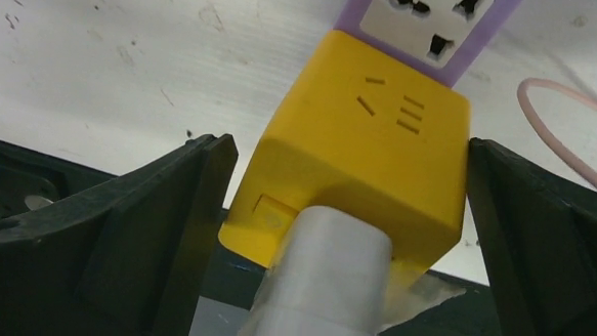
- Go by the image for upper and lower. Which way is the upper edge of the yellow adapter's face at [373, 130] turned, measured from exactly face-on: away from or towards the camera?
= Away.
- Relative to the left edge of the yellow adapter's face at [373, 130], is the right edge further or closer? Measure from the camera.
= Further.
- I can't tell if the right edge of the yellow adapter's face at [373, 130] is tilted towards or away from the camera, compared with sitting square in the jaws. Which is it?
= Away.
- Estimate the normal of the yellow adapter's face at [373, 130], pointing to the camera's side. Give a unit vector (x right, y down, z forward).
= (0.29, -0.52, -0.80)
